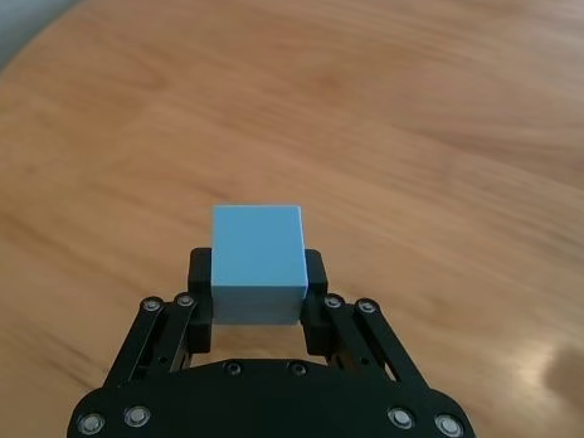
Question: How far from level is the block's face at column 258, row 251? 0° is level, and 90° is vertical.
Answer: 1°

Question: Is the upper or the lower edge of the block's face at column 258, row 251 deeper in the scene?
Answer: The upper edge

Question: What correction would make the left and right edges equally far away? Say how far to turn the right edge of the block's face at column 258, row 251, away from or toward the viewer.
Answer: Turn it toward the viewer by 3°

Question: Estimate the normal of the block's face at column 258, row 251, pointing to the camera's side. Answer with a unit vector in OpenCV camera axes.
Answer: x=0.09, y=-0.58, z=-0.81

